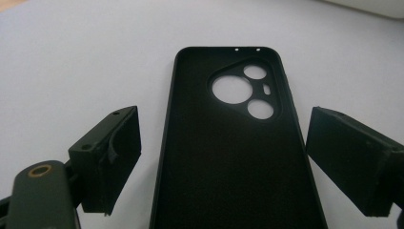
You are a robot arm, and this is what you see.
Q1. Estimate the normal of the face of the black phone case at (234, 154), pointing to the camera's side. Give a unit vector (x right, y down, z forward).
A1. (-0.02, -0.58, -0.81)

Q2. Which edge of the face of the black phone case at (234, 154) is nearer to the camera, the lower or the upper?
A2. Lower

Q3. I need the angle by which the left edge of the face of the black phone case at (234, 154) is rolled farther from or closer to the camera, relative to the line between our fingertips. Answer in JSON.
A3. {"direction": "farther", "degrees": 1}

